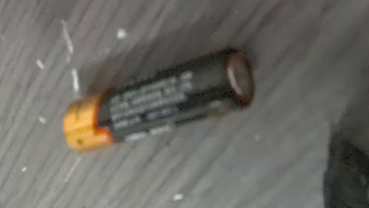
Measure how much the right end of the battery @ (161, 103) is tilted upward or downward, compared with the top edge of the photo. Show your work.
Ends: right (252, 72); left (65, 135)
Result: upward by 19°
